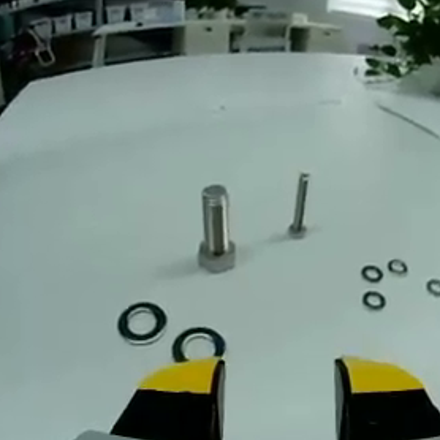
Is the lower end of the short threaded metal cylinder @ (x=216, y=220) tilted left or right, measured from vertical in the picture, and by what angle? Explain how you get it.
Ends: lower (x=217, y=255); upper (x=215, y=185)
Result: right by 2 degrees

